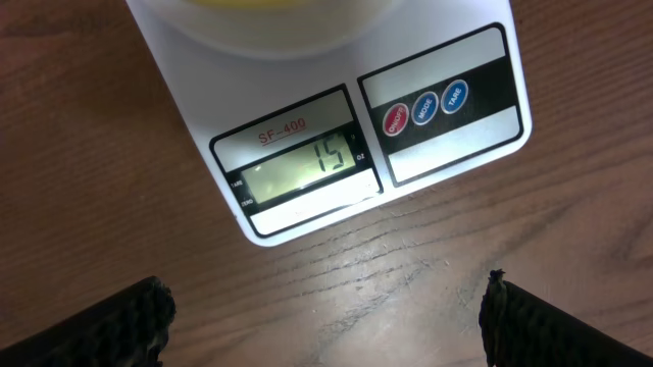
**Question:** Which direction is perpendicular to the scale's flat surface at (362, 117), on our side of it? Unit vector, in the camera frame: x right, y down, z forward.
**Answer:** (0.06, 0.31, -0.95)

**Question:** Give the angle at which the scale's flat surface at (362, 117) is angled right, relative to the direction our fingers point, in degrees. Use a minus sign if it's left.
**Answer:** 4

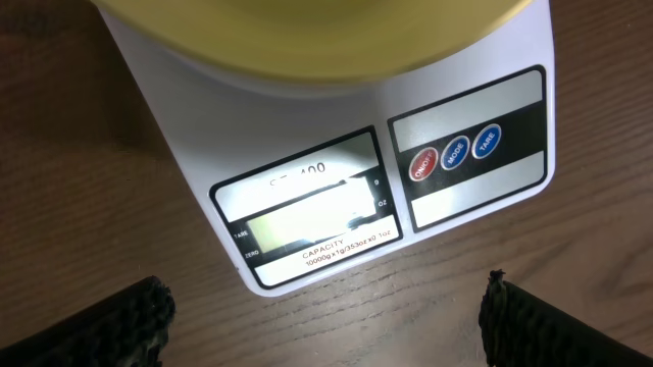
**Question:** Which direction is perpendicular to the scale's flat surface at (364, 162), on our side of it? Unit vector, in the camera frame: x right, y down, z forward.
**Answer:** (0.17, 0.37, -0.91)

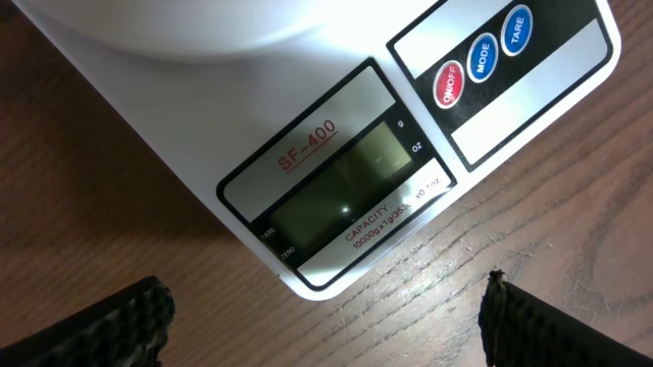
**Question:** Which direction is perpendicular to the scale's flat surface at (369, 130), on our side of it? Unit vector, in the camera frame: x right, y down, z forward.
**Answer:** (0.15, 0.25, -0.96)

